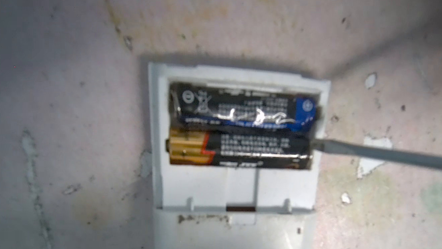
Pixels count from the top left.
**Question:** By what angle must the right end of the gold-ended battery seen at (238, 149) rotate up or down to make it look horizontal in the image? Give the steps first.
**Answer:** Ends: right (312, 151); left (165, 146)
Result: turn it up by 2°

